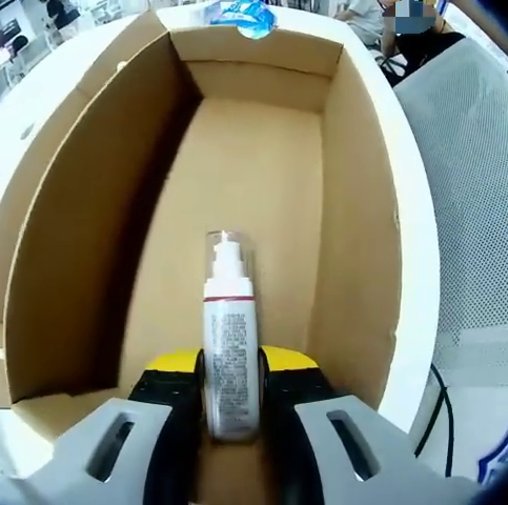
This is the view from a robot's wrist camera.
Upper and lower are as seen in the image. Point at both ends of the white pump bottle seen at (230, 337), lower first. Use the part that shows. (236, 441) and (226, 231)
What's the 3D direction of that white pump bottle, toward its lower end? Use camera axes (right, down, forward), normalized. x=0.09, y=0.87, z=-0.48
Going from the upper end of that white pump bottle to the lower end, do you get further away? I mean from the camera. No
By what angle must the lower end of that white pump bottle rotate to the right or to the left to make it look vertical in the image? Turn it to the left by 3 degrees
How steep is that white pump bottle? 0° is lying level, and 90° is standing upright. 15 degrees
